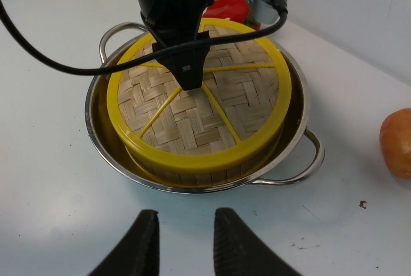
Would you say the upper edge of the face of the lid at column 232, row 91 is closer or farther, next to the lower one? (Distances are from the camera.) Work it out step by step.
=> Normal (right, down, forward): [-0.05, -0.47, -0.88]
Result: farther
